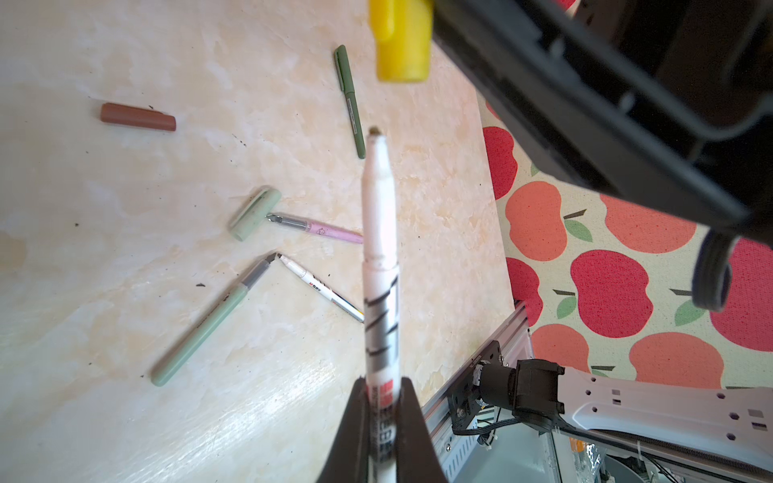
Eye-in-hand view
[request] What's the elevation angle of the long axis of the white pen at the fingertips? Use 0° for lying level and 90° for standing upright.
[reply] 14°
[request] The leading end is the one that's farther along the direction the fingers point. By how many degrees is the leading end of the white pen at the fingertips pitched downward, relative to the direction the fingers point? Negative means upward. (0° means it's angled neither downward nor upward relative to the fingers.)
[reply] -73
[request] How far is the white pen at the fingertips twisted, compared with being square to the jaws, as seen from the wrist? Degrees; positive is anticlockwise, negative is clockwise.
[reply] 1
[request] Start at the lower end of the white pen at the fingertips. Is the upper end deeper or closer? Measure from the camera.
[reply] closer
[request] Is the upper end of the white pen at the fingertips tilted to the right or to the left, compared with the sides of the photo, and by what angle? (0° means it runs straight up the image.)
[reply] left by 1°
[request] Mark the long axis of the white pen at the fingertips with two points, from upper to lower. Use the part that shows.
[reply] [378, 127] and [384, 482]
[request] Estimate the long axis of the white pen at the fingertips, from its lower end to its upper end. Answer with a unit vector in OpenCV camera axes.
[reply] [-0.01, -0.98, -0.18]
